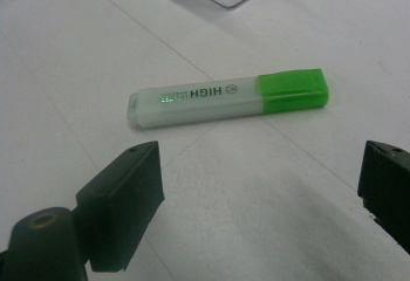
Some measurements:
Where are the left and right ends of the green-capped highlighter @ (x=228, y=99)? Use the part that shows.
(x=126, y=111) and (x=328, y=87)
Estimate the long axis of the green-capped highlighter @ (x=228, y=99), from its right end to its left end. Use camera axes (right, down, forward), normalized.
[-0.99, 0.12, 0.12]
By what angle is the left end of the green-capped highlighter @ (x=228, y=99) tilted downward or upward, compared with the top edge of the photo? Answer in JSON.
{"direction": "down", "degrees": 7}
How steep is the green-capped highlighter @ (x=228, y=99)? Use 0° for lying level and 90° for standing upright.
1 degree
